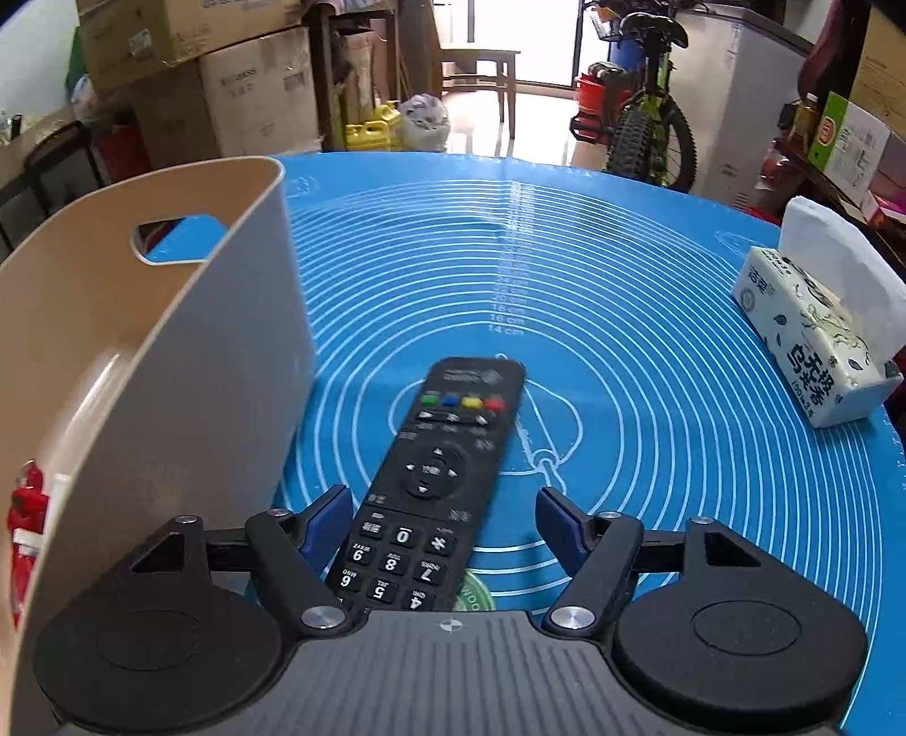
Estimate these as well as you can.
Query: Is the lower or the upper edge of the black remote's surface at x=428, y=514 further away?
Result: the upper edge
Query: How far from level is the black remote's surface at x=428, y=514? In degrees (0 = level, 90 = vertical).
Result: 5°
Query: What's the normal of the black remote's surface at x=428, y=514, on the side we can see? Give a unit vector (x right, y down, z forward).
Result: (0.03, -0.71, -0.70)
